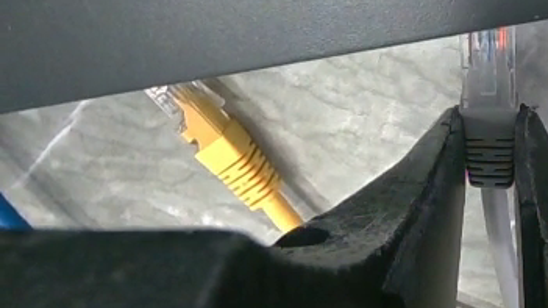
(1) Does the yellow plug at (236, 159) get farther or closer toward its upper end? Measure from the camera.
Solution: Closer.
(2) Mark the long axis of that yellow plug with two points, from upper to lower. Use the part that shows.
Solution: (175, 86) and (295, 229)
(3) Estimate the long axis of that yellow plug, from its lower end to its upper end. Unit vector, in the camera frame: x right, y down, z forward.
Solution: (-0.57, -0.73, -0.37)
